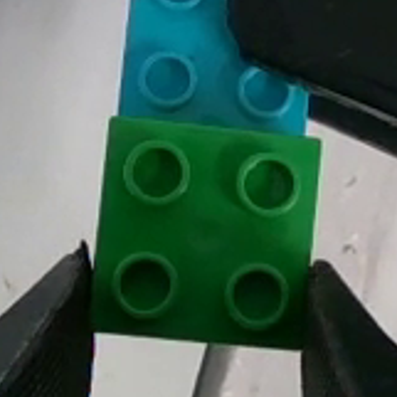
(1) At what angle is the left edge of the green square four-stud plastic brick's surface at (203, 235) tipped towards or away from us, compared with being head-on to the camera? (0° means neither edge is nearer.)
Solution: 0 degrees.
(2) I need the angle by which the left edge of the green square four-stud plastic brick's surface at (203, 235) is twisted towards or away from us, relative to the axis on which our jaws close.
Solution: 3 degrees towards.
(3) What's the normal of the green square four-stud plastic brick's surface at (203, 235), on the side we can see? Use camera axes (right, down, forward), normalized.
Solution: (0.00, -0.01, -1.00)
